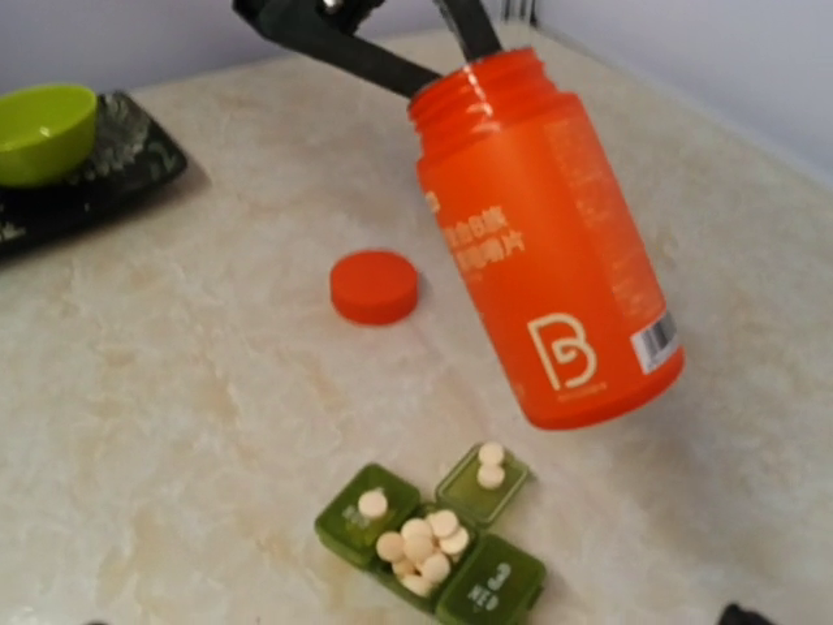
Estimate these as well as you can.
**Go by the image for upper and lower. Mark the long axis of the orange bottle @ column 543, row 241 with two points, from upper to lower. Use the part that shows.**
column 467, row 66 and column 613, row 417

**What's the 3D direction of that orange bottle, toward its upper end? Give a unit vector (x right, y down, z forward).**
x=-0.40, y=-0.91, z=-0.08

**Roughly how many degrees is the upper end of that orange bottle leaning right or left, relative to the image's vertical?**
23° left

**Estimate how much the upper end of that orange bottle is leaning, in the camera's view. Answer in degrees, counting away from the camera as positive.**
-4

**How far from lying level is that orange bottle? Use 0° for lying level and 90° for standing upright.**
47°

